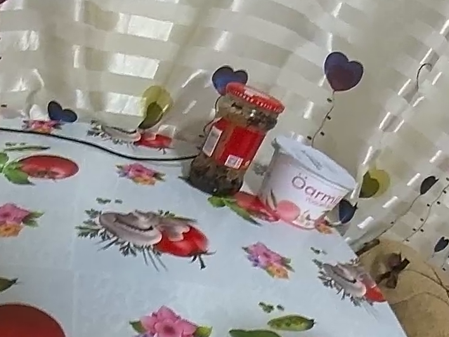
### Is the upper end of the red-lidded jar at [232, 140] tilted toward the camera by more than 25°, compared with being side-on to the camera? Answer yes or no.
no

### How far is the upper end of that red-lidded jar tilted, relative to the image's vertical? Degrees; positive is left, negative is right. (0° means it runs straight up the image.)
-26

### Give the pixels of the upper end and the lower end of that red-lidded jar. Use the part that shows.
[258, 89] and [207, 192]

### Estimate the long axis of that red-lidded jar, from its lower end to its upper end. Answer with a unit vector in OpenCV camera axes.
(0.39, -0.85, -0.34)

